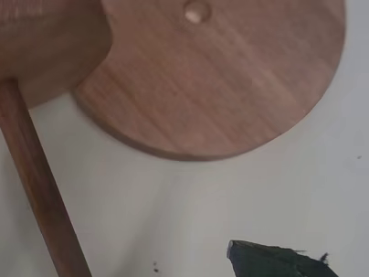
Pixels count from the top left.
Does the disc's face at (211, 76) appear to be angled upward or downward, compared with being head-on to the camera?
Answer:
up
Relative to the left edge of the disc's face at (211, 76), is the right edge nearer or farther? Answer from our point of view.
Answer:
farther
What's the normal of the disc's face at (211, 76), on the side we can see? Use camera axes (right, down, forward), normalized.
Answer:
x=0.25, y=-0.31, z=-0.92
